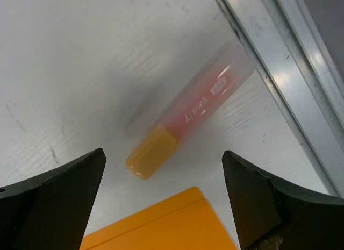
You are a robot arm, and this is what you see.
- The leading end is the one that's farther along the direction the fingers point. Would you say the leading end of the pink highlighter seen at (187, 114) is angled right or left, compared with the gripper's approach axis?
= Right
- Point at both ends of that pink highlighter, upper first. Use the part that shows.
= (244, 50) and (134, 173)
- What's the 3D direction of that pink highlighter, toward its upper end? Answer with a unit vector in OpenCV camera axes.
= x=0.66, y=-0.74, z=-0.11
